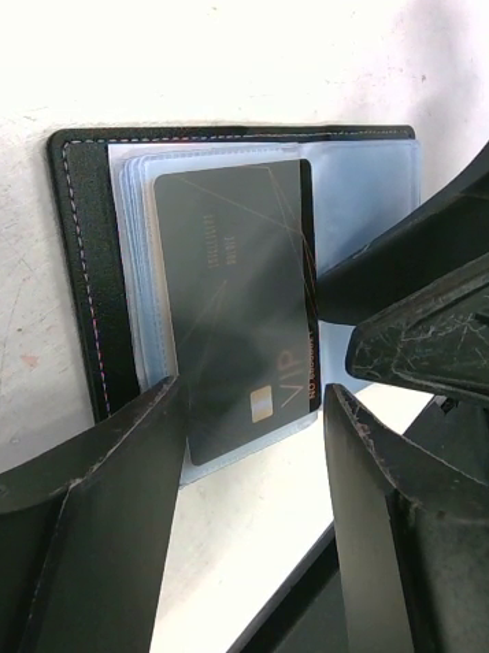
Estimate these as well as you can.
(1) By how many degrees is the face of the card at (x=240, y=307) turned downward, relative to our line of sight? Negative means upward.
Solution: 9
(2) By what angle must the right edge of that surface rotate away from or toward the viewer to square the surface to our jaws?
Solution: turn it toward the viewer by 42 degrees
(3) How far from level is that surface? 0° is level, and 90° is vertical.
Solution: 3 degrees
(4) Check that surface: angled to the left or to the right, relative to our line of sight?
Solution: right
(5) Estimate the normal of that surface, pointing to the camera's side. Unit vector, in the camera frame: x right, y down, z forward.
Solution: [0.63, 0.15, -0.77]
